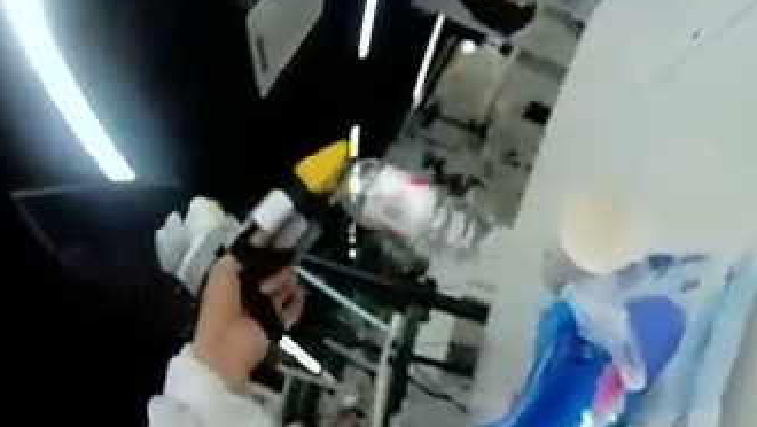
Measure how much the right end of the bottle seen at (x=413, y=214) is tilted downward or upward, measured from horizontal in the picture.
26 deg down
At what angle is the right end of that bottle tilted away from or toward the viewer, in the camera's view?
0 deg
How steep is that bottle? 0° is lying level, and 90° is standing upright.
84 deg
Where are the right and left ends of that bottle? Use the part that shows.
(x=481, y=248) and (x=345, y=180)
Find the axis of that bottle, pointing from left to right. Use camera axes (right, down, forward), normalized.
[0.90, 0.44, -0.07]
